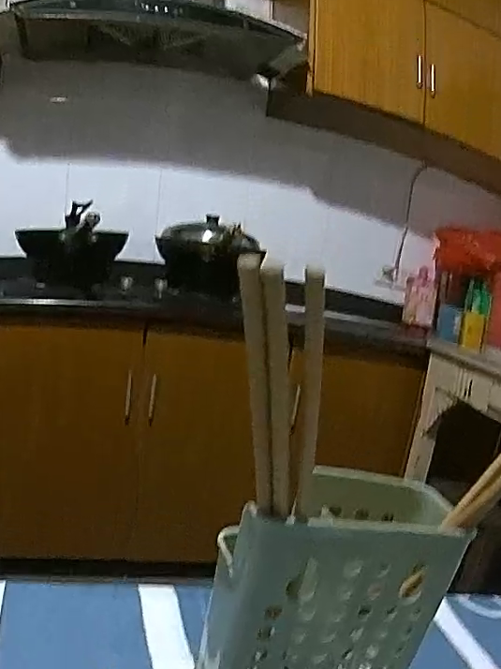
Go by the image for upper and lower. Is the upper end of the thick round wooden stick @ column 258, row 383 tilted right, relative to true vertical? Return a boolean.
False
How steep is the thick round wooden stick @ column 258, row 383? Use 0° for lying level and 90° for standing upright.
61 deg.
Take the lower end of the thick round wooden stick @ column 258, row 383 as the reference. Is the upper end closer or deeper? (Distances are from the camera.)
Closer.
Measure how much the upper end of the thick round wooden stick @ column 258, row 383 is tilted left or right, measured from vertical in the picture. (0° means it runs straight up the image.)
Left by 4 deg.
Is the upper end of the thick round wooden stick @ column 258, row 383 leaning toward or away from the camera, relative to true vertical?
Toward the camera.
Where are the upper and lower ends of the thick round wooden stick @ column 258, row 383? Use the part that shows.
column 247, row 254 and column 263, row 513
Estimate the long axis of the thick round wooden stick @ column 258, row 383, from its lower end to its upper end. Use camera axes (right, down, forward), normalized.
[-0.05, -0.85, -0.53]
